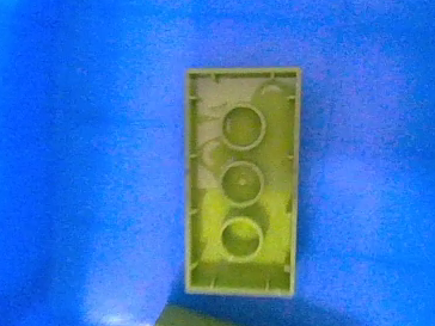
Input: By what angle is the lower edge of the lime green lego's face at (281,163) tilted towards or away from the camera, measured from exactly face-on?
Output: away from the camera by 3°
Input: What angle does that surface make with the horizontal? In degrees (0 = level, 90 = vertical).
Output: 2°
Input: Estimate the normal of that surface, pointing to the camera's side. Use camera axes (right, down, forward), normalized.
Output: [-0.09, 0.06, -0.99]
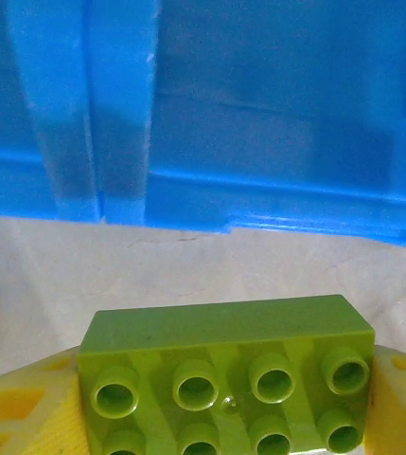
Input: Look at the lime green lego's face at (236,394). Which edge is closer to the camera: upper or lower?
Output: the upper edge
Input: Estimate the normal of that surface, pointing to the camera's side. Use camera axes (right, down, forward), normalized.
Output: [0.04, 0.16, -0.99]
